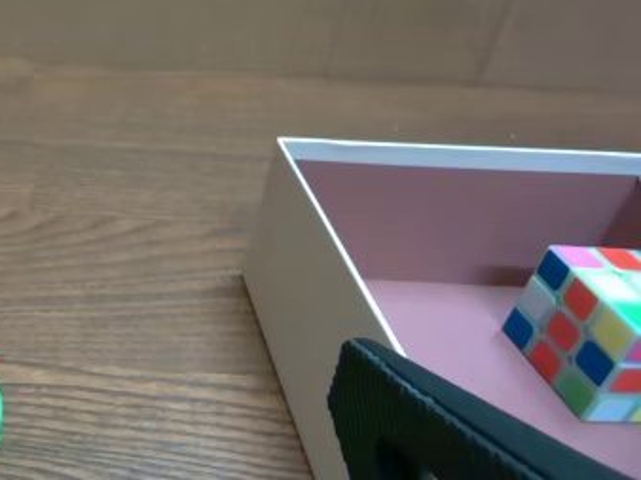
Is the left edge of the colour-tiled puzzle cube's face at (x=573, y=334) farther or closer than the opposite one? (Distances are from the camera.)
Farther
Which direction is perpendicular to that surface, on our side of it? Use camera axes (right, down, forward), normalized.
[-0.91, 0.01, -0.42]
